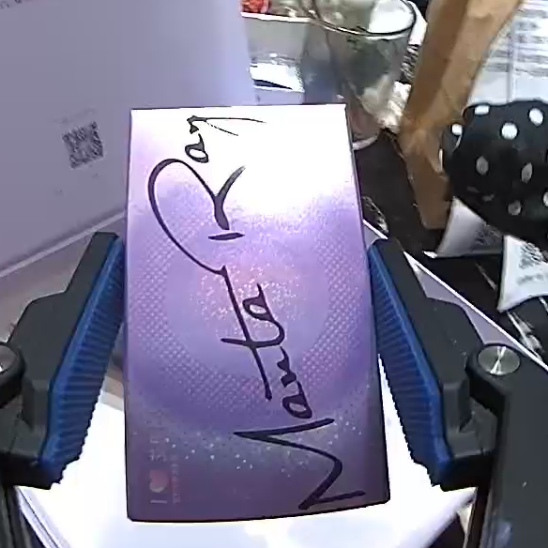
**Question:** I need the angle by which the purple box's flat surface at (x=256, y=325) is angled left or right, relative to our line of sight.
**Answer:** right by 5 deg

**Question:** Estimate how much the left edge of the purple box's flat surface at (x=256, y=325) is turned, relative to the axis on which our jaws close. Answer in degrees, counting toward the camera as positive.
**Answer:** 2

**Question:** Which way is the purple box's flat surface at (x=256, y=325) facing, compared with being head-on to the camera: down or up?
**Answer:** up

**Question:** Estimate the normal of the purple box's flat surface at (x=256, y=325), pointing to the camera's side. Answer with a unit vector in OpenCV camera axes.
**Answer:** (0.11, -0.24, -0.97)

